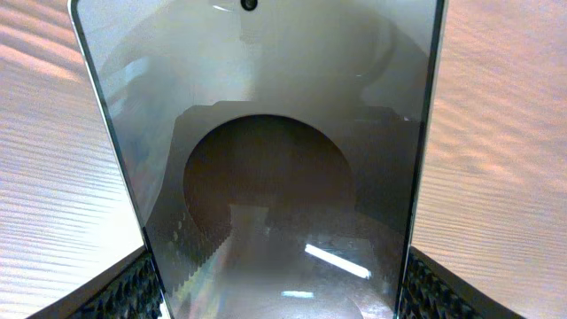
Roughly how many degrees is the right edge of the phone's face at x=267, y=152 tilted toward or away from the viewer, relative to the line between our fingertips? away by 1 degree
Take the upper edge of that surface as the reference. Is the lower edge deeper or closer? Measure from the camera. deeper
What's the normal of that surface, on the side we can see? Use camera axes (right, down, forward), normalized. [0.01, 0.33, -0.94]
